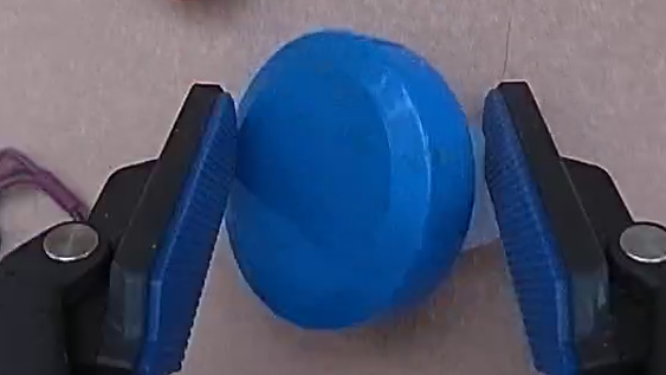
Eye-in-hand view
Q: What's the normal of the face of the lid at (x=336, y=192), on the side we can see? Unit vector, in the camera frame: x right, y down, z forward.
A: (-0.59, 0.08, -0.80)
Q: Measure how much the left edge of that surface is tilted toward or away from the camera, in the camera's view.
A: Away by 36°
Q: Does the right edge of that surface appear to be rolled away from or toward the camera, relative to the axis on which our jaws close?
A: Toward
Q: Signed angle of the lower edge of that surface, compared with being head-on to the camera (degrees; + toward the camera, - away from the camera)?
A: -6
